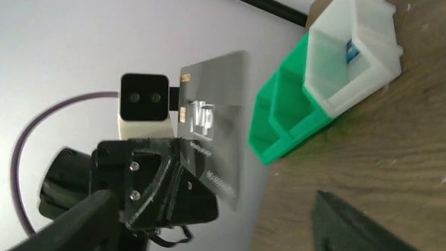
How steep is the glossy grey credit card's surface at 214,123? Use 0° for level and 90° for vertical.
21 deg.

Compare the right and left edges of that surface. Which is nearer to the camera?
The right edge.

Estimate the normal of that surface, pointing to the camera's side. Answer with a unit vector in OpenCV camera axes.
[-0.92, -0.04, -0.38]

